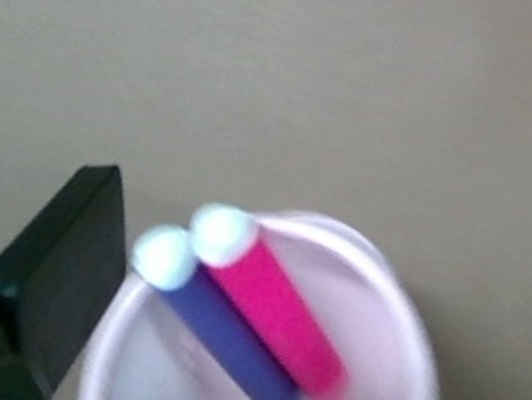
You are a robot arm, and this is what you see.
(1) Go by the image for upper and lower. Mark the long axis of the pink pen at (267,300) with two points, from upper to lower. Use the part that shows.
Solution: (198,210) and (339,395)
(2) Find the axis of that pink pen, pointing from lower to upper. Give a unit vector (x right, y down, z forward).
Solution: [-0.42, -0.58, -0.70]
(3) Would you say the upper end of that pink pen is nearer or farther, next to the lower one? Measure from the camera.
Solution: Nearer.
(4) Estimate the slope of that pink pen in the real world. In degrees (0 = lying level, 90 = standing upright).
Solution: 48 degrees.
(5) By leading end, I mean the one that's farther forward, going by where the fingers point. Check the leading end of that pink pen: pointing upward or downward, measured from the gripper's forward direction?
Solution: Down.
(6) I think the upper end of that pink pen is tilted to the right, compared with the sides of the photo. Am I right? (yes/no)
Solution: No.
